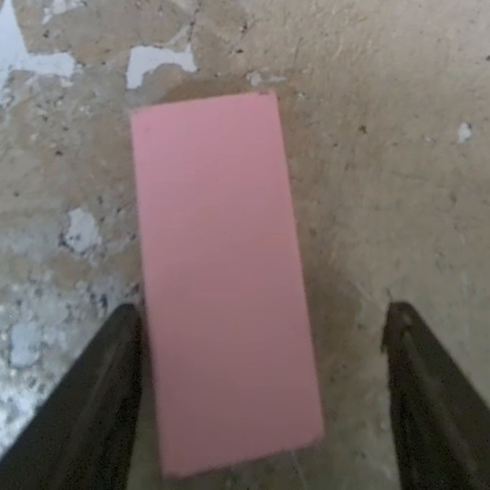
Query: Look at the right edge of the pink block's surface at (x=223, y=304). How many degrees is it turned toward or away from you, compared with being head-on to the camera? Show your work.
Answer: Normal (right, down, forward): [0.08, 0.05, -1.00]
Result: 2 degrees away
